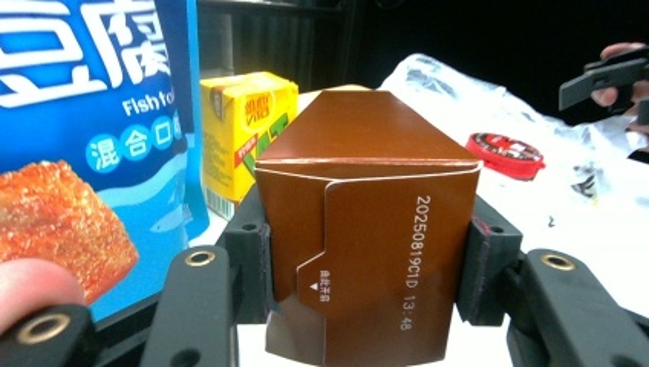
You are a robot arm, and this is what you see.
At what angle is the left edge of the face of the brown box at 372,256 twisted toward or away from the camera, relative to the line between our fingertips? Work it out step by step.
Normal (right, down, forward): x=0.00, y=0.37, z=-0.93
Line between the fingertips: x=1.00, y=0.00, z=0.00
Result: 0 degrees
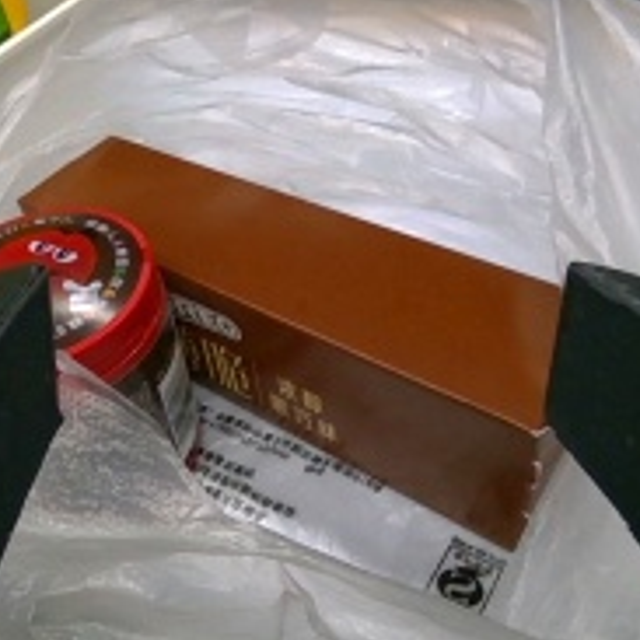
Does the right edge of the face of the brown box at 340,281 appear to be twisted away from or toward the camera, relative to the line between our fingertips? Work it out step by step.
Normal (right, down, forward): x=-0.06, y=-0.69, z=-0.72
Line between the fingertips: x=0.99, y=0.00, z=0.12
Result: toward the camera
